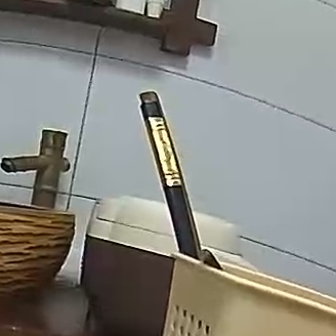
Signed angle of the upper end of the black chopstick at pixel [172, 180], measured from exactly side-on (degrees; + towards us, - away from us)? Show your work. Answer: Ends: upper [144, 92]; lower [195, 270]
Axis, lower to upper (right, down, forward): (-0.21, -0.95, 0.23)
Result: -12
